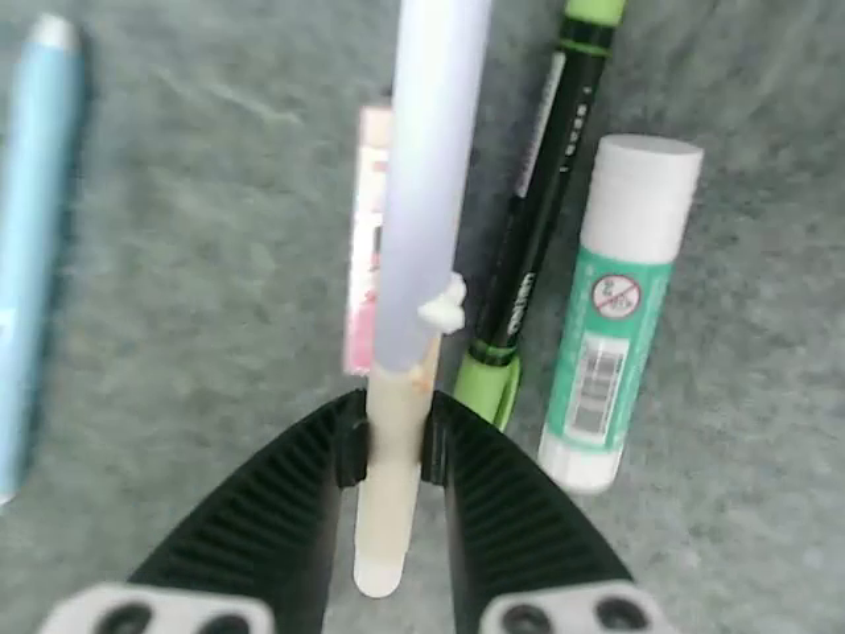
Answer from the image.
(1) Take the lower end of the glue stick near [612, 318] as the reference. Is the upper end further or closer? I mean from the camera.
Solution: closer
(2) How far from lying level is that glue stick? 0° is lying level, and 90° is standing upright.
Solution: 1 degree
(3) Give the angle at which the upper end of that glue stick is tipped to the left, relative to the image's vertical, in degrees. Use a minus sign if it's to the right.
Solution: -12
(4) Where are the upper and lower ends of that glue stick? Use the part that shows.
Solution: [651, 136] and [575, 493]
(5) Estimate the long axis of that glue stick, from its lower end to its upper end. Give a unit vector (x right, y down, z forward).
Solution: (0.05, -0.89, -0.45)
